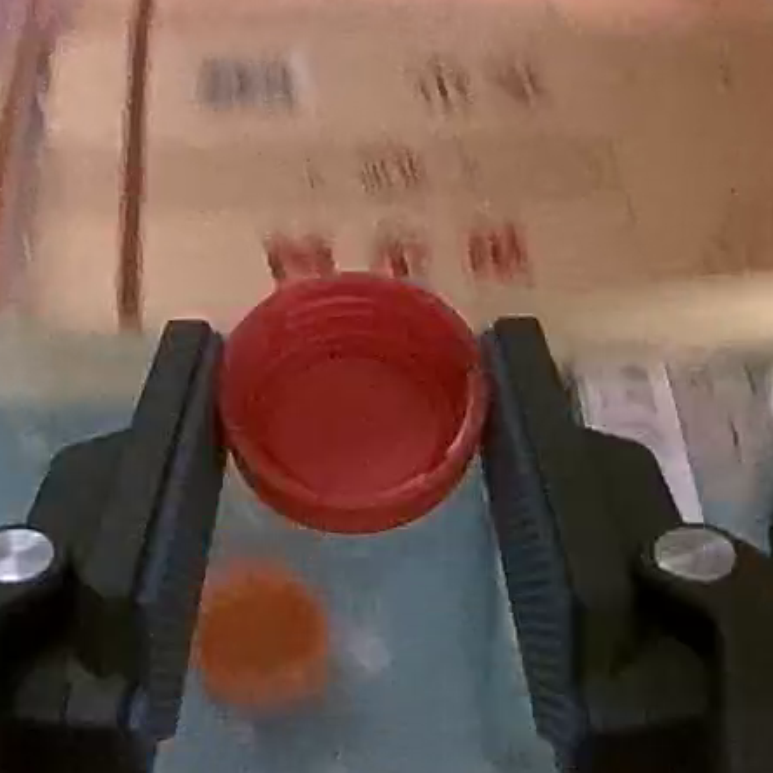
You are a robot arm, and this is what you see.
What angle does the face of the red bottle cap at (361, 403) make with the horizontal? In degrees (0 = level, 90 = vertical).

26 deg

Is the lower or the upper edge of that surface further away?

The upper edge

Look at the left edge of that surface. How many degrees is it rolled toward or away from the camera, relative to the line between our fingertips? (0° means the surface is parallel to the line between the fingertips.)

11 deg away from the camera

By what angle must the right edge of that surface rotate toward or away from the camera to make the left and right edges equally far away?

Turn it 10 deg away from the camera

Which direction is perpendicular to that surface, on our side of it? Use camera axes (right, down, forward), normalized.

x=-0.15, y=-0.20, z=-0.97

